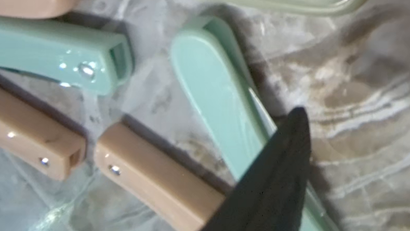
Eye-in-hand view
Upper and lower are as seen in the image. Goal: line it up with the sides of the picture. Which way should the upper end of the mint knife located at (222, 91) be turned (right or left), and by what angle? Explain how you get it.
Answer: Ends: upper (188, 20); lower (259, 165)
Result: Turn it 26° right.
